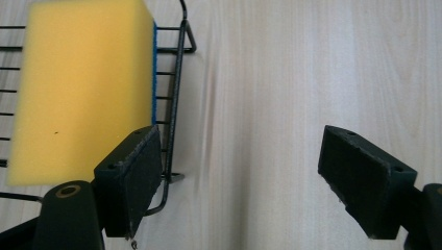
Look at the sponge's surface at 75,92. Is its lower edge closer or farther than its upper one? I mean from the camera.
closer
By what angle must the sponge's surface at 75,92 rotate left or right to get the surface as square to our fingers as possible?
turn it 4° right
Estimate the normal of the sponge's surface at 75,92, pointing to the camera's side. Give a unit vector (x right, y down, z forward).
x=-0.07, y=-0.16, z=-0.99
